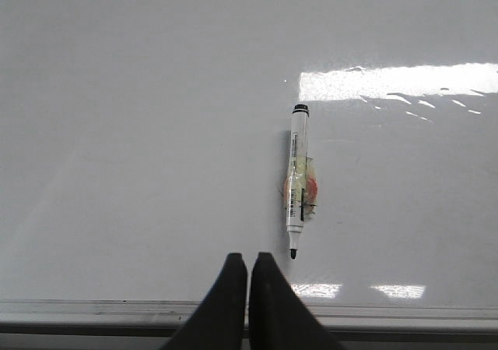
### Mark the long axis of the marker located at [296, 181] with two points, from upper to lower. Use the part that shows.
[300, 104] and [292, 258]

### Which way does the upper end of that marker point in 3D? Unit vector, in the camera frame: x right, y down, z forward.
x=0.11, y=-0.89, z=0.45

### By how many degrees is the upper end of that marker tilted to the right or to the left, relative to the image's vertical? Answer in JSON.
{"direction": "right", "degrees": 3}

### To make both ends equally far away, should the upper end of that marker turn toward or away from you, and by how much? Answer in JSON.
{"turn": "toward", "degrees": 27}

